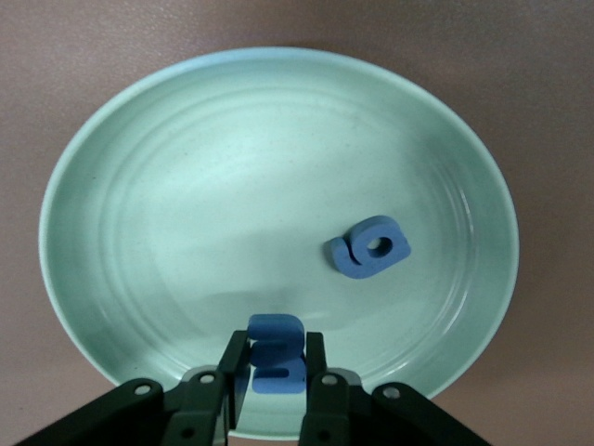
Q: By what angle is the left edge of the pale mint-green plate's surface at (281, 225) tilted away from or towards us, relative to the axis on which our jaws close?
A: away by 1 deg
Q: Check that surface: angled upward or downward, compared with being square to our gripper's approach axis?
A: down
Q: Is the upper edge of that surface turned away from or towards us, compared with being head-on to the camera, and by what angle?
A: towards by 28 deg
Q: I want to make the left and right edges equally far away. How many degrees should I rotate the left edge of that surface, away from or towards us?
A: turn it towards us by 3 deg
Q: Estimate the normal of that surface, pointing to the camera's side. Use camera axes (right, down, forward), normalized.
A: (-0.01, 0.46, -0.89)
